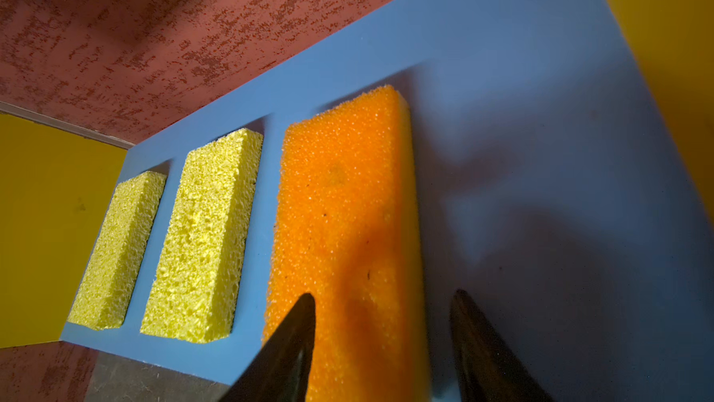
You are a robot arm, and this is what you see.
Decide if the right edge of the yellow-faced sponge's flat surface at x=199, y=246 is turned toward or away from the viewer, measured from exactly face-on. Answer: toward
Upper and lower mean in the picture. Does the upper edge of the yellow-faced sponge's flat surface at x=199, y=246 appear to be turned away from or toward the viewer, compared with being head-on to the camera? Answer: away
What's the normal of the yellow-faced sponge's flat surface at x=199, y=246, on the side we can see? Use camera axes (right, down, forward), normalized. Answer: x=-0.57, y=-0.21, z=-0.79
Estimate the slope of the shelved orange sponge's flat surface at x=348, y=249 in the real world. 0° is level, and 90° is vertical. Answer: 0°
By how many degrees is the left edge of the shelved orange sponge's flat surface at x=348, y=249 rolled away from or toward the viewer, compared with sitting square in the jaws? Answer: away by 32°
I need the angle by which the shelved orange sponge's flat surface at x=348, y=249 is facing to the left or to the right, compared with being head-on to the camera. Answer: left by 37°
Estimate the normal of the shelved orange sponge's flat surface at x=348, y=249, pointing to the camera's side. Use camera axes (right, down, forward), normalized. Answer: x=-0.58, y=-0.21, z=-0.79
